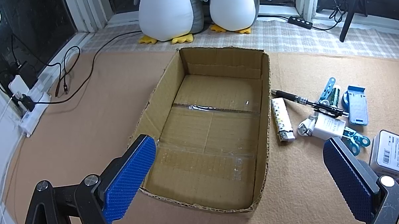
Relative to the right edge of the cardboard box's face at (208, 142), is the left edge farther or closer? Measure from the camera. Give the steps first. Normal (right, down, forward): x=-0.18, y=-0.59, z=-0.79
Result: Farther.
